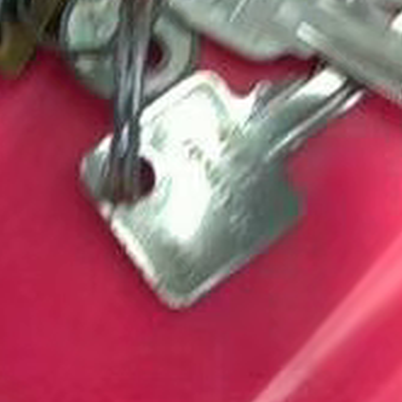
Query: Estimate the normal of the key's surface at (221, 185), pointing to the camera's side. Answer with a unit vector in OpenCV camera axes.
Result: [0.12, -0.15, -0.98]
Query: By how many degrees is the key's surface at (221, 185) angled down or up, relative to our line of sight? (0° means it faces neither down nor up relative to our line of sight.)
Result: 9 degrees up.
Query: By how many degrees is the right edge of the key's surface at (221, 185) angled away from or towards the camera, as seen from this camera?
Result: 8 degrees away from the camera.
